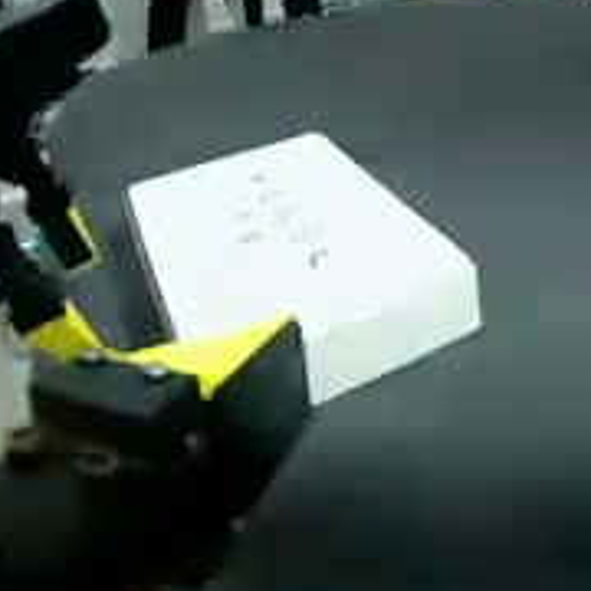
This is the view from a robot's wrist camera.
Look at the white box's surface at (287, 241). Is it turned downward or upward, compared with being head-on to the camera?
Up

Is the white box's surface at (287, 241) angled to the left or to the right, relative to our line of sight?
Left

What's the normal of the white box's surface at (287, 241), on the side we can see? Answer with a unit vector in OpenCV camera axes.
[-0.20, -0.78, -0.59]

